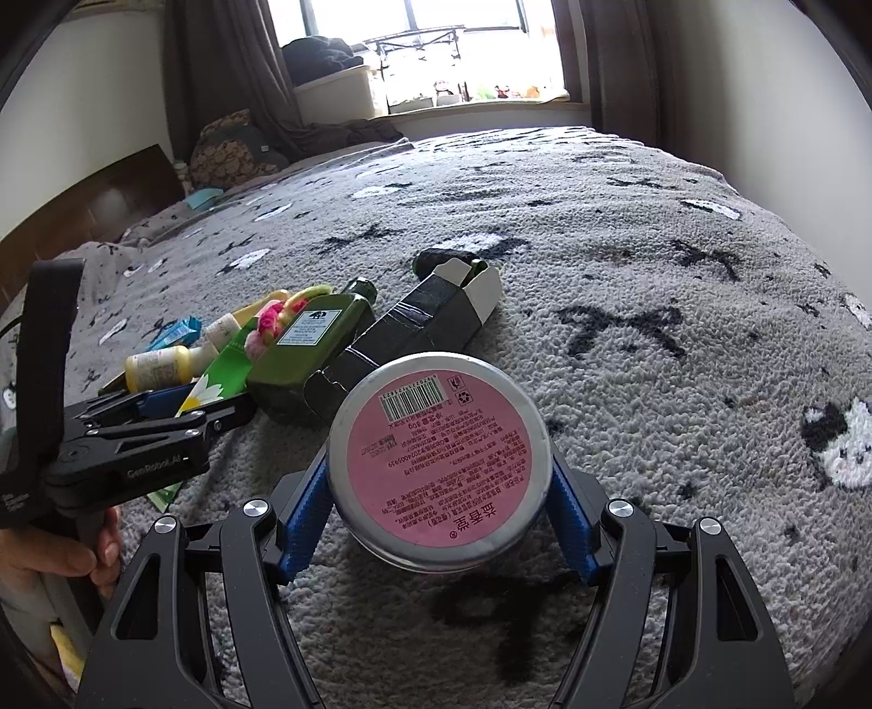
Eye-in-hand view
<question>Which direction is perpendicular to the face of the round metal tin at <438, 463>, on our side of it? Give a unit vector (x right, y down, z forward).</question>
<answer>(0.06, -0.47, -0.88)</answer>
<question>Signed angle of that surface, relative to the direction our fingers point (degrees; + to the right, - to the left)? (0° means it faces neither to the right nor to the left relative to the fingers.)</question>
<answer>4</answer>
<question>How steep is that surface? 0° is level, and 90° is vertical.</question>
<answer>23 degrees</answer>
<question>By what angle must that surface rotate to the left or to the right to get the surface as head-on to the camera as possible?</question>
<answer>turn it 4 degrees to the left</answer>
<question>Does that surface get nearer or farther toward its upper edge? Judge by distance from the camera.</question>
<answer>farther</answer>
